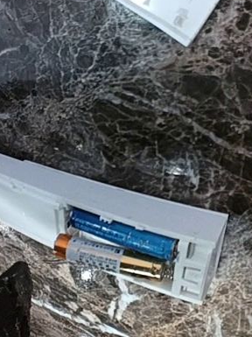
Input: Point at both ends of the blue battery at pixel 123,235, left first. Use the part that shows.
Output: 69,216 and 177,251
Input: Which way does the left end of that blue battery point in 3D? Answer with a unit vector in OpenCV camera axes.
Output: (-0.89, -0.22, 0.40)
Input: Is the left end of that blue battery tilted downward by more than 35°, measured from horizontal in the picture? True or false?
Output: False
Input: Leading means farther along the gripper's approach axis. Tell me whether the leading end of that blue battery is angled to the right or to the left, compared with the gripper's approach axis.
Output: To the left
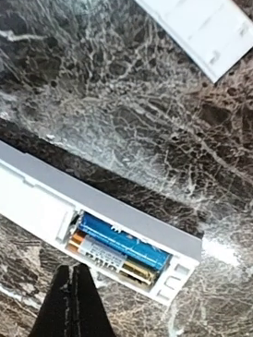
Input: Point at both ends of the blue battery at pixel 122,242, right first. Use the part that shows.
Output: 165,263 and 80,219
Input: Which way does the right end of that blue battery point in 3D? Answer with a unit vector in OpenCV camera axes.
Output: (0.89, 0.44, -0.12)
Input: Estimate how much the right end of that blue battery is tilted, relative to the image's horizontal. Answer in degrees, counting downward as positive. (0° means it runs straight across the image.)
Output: 27
